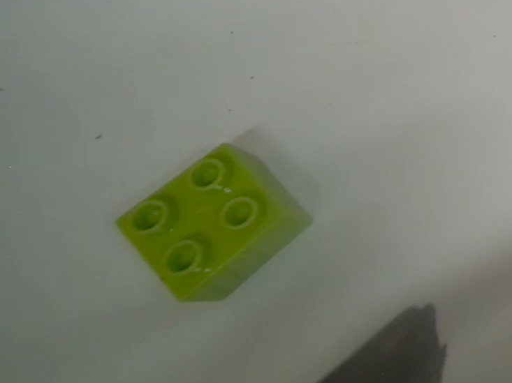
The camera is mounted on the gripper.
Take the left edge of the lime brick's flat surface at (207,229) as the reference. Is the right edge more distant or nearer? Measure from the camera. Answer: Nearer
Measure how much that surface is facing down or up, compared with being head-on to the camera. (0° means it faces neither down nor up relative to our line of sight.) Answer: Up by 11°
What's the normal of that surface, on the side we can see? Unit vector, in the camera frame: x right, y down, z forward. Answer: [-0.46, -0.21, -0.87]
